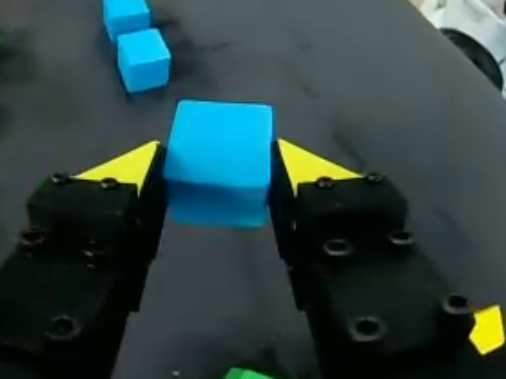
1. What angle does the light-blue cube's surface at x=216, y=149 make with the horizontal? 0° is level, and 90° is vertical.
16 deg
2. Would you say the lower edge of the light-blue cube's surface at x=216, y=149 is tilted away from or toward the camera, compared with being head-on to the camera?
toward the camera
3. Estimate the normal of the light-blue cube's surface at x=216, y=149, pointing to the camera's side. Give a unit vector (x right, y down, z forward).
(0.01, -0.52, -0.85)
